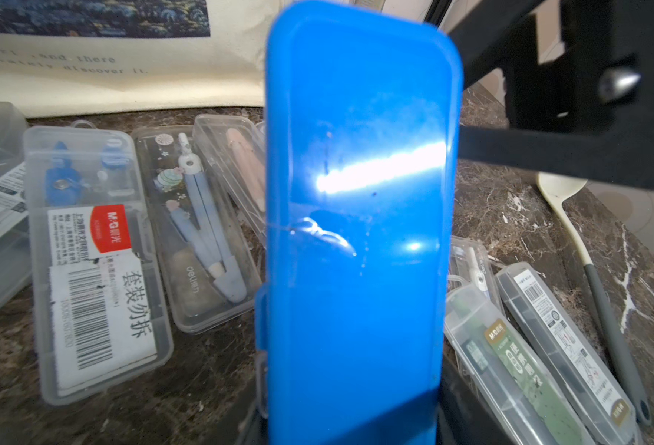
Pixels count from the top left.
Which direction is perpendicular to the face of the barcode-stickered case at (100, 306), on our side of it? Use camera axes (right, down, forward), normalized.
[0.45, -0.44, -0.78]
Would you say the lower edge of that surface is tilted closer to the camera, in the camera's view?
Yes
